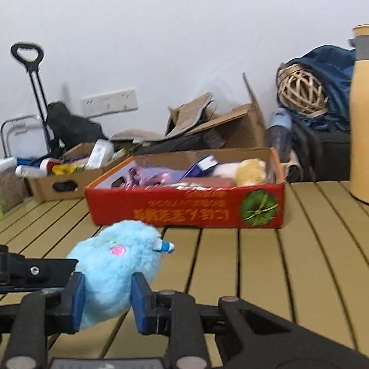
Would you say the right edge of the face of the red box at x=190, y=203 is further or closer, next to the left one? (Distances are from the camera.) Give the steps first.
Normal (right, down, forward): x=-0.22, y=0.39, z=-0.90
Result: Closer
